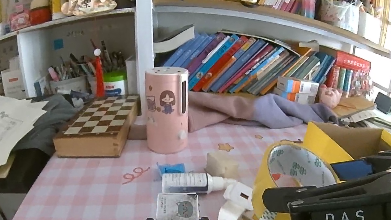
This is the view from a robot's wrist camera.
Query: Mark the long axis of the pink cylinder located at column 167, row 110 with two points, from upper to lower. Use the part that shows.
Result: column 167, row 67 and column 167, row 153
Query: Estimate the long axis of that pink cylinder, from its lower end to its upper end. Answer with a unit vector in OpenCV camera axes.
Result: (0.05, -0.94, -0.35)
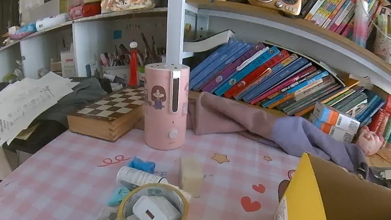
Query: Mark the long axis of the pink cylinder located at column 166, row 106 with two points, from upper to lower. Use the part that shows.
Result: column 167, row 63 and column 165, row 149
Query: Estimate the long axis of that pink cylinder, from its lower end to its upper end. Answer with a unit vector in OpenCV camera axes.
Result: (0.09, -0.93, -0.36)
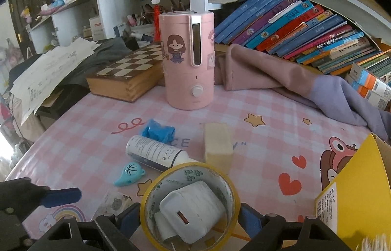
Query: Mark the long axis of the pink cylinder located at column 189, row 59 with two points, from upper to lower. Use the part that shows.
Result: column 186, row 10 and column 191, row 109
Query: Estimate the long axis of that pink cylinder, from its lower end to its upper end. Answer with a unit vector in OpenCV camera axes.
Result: (-0.01, -0.75, -0.66)
